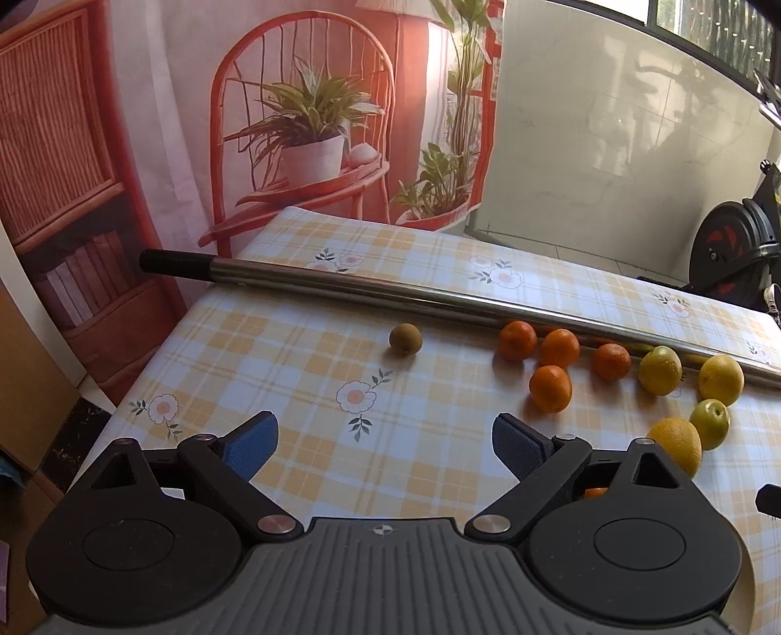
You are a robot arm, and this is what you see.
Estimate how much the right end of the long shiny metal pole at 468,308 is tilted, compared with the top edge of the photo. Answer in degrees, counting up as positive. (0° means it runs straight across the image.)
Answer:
-10
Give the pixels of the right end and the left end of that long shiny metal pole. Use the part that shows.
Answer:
718,358 and 209,269
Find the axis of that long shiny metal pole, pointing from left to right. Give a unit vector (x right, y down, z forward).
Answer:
(0.97, 0.16, -0.15)
